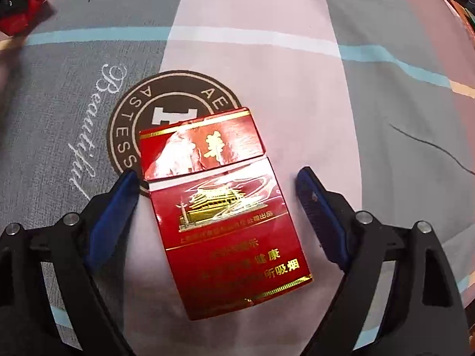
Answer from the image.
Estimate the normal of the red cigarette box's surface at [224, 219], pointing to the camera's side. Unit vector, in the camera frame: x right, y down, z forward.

[0.08, -0.16, -0.98]

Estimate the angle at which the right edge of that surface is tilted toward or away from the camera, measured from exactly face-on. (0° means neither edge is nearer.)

2 deg away

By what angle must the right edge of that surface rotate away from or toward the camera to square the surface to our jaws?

0 deg

